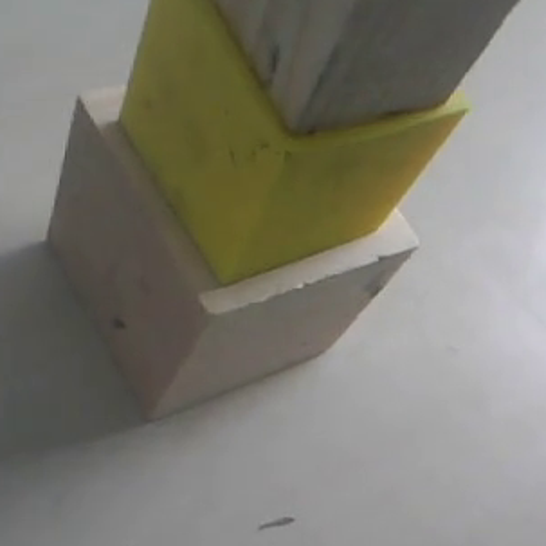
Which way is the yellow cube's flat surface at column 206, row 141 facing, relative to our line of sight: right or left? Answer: left
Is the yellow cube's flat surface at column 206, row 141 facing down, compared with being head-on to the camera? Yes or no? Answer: yes
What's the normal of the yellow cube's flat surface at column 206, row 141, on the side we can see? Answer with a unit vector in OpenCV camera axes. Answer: [-0.80, 0.30, -0.52]
